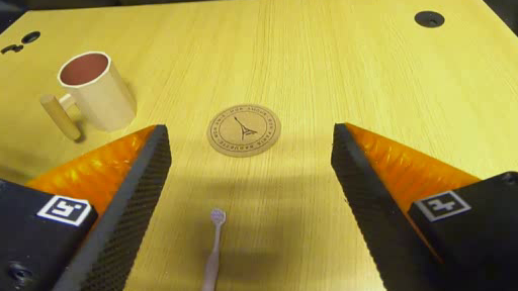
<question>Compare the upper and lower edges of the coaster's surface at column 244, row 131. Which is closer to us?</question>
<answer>Lower</answer>
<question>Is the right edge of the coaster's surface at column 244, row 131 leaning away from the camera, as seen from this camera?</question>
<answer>No</answer>
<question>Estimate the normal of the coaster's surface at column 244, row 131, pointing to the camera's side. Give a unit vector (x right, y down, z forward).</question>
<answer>(-0.13, -0.50, -0.85)</answer>
